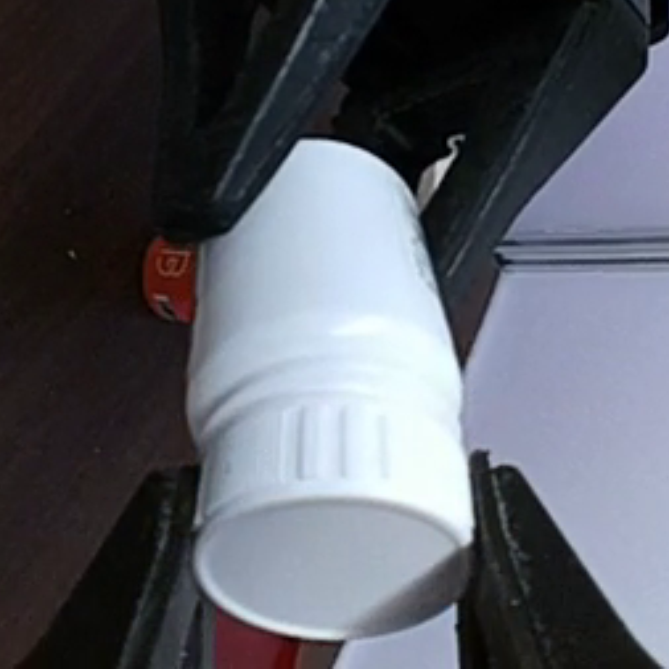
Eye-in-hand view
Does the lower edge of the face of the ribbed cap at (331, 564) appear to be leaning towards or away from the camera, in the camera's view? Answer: Away
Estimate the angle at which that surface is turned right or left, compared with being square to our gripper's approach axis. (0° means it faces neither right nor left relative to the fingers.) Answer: 1 degree left
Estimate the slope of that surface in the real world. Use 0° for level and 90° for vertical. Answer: 62 degrees
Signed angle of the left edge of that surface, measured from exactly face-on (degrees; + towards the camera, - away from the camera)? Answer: 0
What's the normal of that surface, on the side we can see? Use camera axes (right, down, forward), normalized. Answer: x=0.00, y=0.62, z=-0.79
